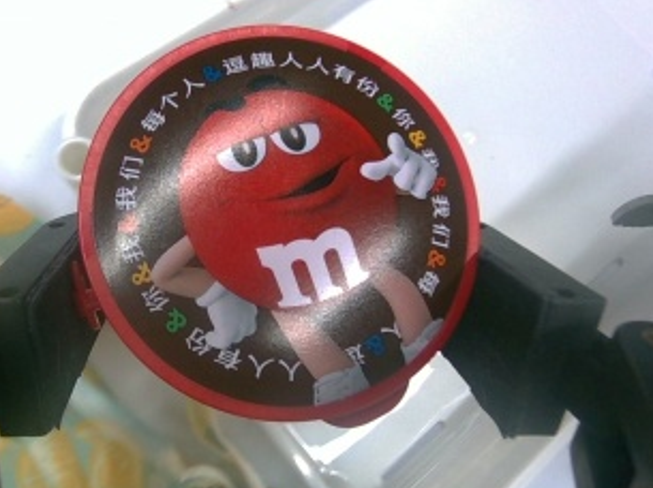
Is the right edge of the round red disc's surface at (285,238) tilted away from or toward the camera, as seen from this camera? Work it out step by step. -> Normal (right, down, forward): (0.31, -0.19, -0.93)
Result: Away from the camera.
